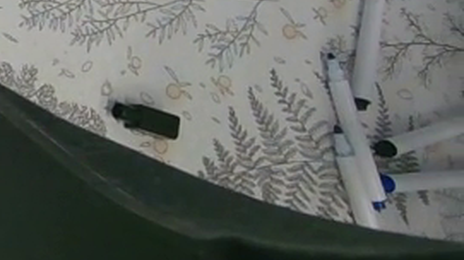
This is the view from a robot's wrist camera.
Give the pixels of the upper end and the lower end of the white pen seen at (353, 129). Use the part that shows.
(326, 54) and (382, 209)
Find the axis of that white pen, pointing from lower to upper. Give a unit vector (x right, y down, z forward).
x=-0.22, y=-0.97, z=-0.08
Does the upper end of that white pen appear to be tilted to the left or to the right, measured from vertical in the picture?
Left
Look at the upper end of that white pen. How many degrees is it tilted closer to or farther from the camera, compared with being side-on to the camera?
6 degrees closer
